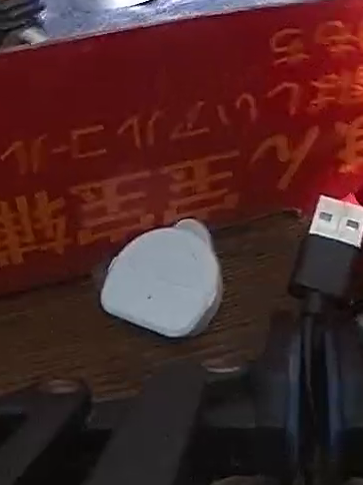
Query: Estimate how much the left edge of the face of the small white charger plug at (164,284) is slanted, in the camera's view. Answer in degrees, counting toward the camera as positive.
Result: -7
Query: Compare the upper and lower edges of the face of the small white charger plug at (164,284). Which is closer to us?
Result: the lower edge
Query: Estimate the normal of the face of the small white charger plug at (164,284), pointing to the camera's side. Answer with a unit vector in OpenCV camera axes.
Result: (-0.09, -0.46, -0.88)
